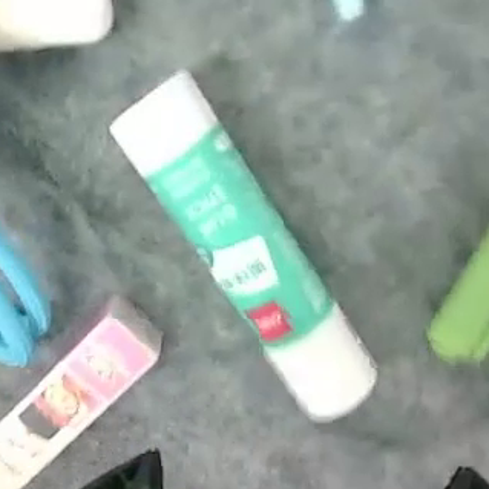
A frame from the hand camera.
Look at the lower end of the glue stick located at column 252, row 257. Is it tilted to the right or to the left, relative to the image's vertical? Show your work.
Ends: lower column 353, row 409; upper column 145, row 95
Result: to the right
